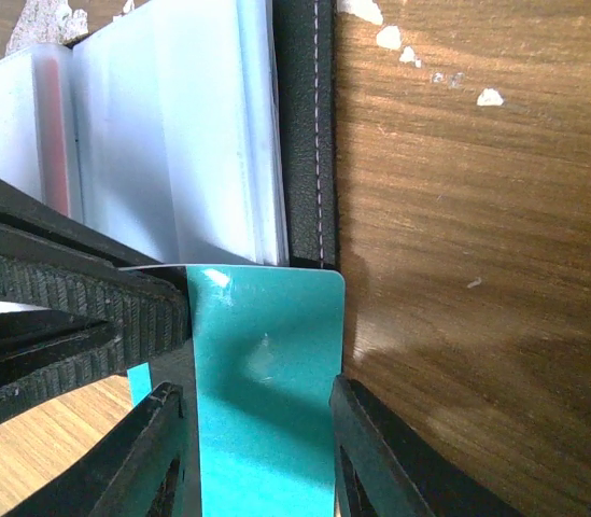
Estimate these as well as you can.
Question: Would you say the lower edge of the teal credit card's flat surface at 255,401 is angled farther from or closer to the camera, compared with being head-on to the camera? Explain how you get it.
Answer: Normal (right, down, forward): [-0.22, 0.23, -0.95]
Result: farther from the camera

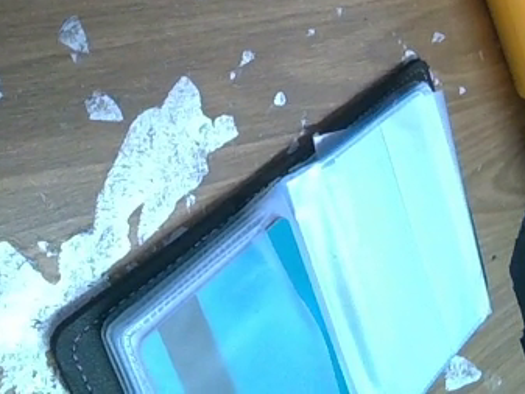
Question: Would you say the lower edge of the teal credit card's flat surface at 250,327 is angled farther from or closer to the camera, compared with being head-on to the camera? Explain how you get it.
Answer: Normal (right, down, forward): [0.67, 0.15, -0.73]
Result: farther from the camera

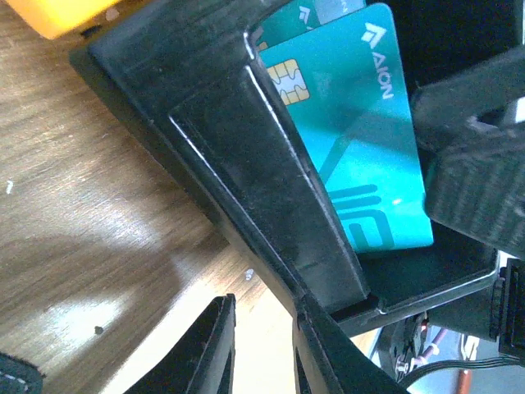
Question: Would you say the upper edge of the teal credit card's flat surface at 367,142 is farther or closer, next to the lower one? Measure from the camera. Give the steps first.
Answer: Normal (right, down, forward): [-0.24, 0.68, -0.69]
Result: closer

